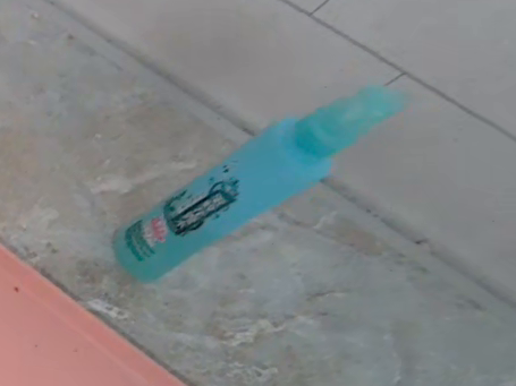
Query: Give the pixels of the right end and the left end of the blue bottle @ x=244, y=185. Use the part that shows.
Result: x=391, y=88 and x=122, y=266
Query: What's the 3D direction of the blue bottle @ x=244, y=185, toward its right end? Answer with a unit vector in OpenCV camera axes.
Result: (0.61, -0.47, -0.63)
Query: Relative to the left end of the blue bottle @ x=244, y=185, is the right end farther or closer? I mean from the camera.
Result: closer
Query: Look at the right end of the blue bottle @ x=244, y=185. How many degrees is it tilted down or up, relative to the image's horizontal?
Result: 34 deg up
